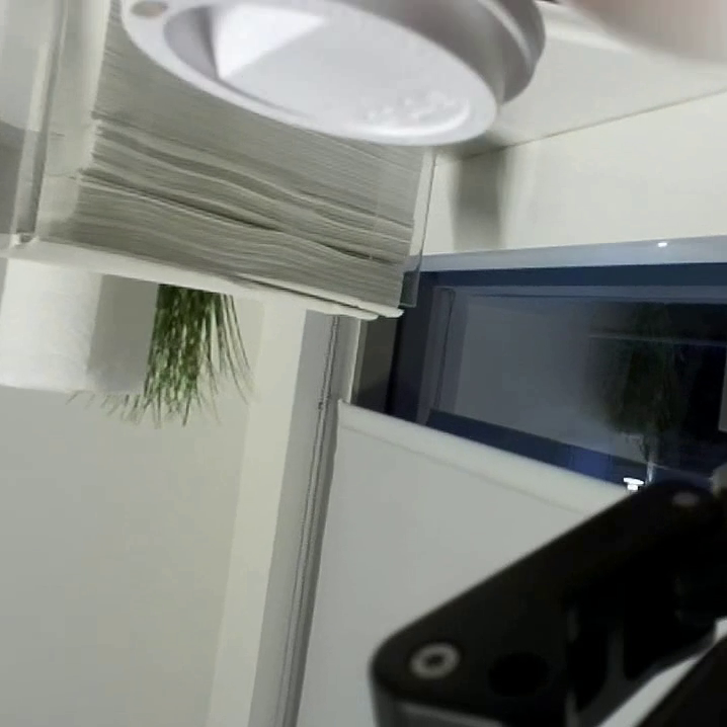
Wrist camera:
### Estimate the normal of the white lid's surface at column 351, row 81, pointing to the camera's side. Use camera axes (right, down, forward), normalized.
(-0.10, 0.99, -0.02)

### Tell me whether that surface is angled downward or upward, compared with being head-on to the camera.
down

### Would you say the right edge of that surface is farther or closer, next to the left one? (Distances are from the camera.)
closer

